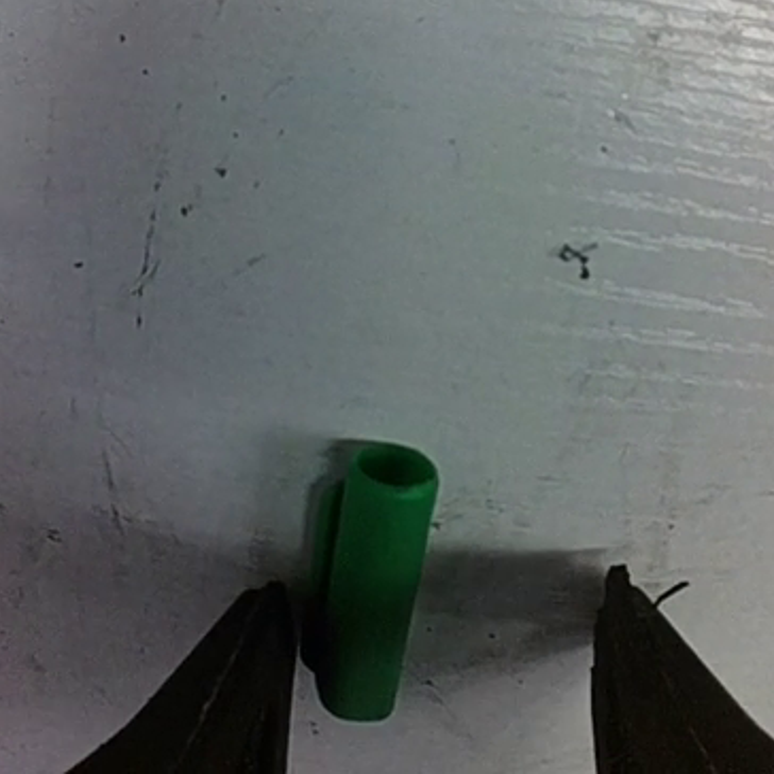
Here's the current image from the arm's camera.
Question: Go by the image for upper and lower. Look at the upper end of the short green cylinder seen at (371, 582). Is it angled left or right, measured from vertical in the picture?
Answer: Right

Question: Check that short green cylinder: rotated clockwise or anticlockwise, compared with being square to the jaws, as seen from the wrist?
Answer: Clockwise

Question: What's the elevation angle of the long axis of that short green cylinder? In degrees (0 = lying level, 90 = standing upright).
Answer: 1°

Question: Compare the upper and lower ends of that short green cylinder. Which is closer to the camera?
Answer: The upper end

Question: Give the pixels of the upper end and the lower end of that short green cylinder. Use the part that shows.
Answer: (393, 444) and (350, 720)

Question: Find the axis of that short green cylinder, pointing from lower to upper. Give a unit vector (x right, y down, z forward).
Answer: x=0.14, y=-0.90, z=-0.42

